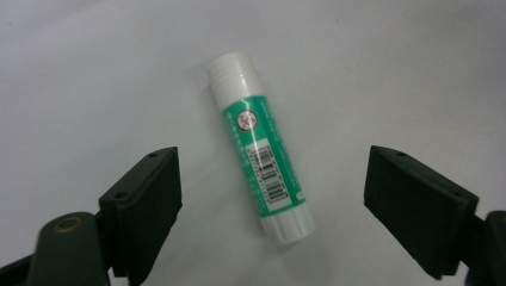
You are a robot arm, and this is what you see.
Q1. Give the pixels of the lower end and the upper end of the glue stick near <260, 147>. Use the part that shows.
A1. <293, 241> and <226, 54>

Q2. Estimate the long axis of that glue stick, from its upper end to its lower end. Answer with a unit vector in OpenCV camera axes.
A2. (0.33, 0.93, -0.15)

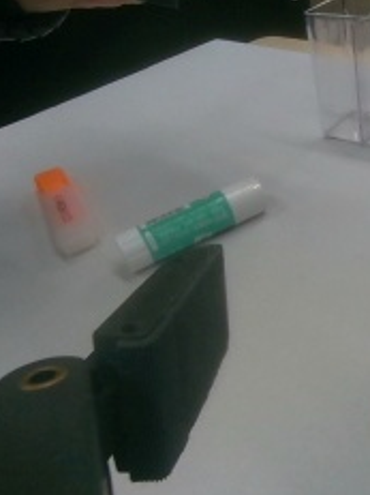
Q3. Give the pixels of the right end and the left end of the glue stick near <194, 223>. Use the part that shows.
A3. <263, 192> and <121, 256>

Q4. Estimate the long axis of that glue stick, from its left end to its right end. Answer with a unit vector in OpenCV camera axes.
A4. (0.89, -0.44, 0.13)

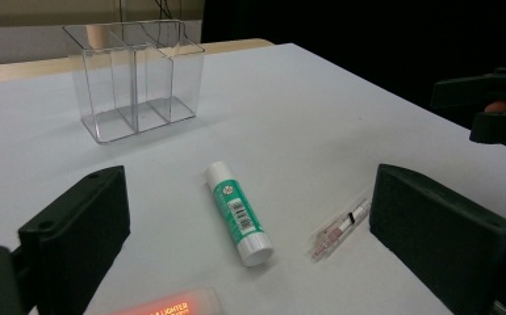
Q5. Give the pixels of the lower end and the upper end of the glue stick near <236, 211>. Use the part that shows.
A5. <262, 263> and <212, 163>

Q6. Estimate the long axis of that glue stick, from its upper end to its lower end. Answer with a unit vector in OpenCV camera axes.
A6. (0.42, 0.65, -0.63)

